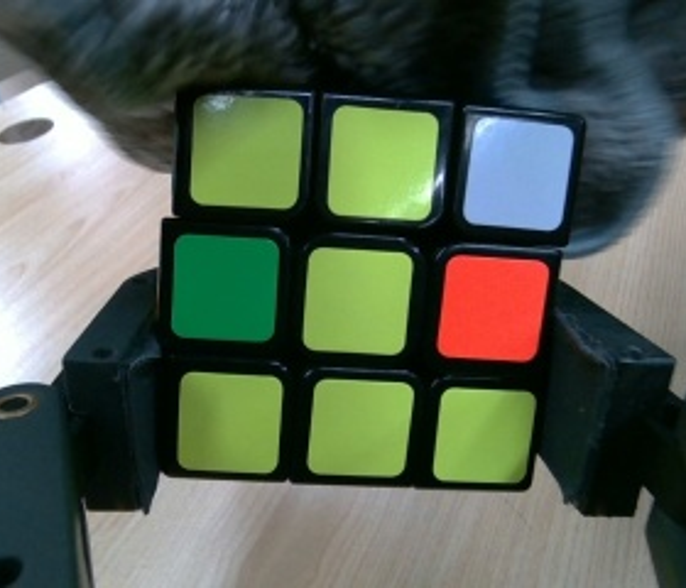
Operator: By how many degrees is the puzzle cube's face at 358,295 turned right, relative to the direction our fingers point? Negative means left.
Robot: 1
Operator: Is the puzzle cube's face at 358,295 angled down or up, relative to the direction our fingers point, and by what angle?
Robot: Up by 9 degrees
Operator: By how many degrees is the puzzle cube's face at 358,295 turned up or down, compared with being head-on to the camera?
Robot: Down by 9 degrees
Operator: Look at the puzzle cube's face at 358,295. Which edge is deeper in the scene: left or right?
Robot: Right
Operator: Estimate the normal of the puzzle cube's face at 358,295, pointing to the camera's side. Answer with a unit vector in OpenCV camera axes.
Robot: (0.13, 0.14, -0.98)
